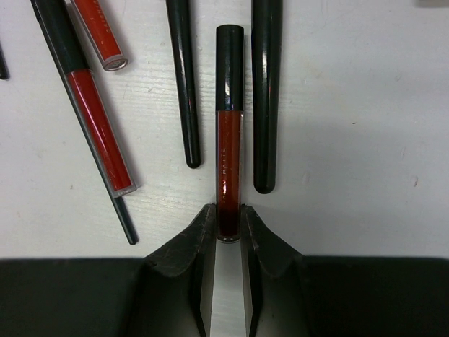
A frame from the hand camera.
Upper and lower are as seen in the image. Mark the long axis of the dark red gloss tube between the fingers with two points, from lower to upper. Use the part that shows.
x=227, y=242 and x=230, y=24

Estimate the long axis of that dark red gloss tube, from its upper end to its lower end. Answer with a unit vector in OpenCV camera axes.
(-0.01, 0.99, 0.16)

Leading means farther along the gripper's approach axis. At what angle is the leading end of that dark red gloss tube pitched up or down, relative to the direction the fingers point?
51° up

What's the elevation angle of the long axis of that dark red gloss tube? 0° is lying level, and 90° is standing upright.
1°

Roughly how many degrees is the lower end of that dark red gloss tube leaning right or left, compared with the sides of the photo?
1° left

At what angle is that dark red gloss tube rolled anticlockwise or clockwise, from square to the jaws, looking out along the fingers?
2° clockwise

